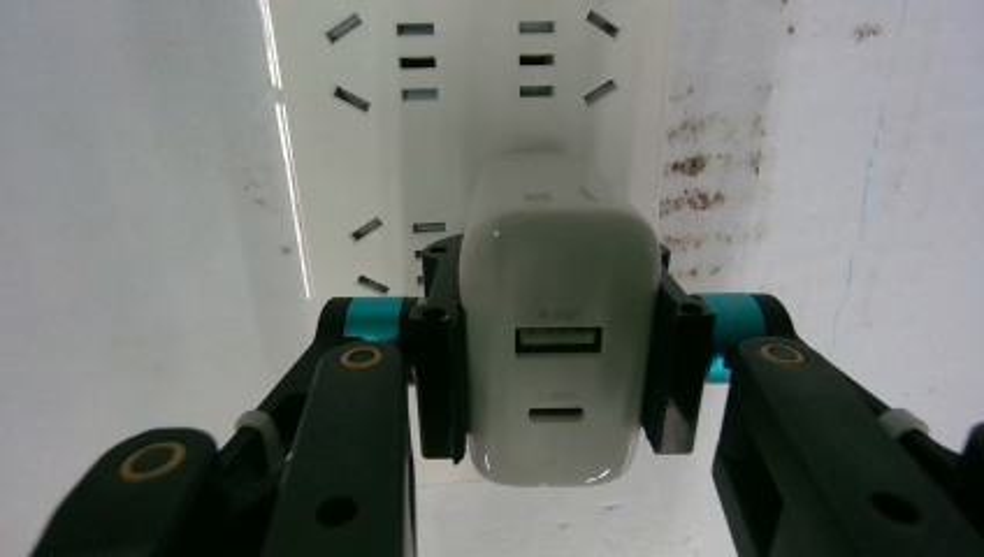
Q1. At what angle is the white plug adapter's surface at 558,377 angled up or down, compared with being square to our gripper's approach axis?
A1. 2 degrees down.

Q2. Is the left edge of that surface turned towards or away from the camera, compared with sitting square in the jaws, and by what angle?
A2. 3 degrees towards.

